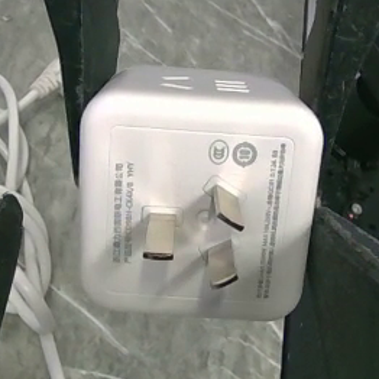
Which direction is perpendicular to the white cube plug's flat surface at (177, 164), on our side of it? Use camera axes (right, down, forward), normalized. x=-0.02, y=0.31, z=-0.95
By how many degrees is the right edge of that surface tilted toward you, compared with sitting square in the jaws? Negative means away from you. 1
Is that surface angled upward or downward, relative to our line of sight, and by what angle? down by 16 deg
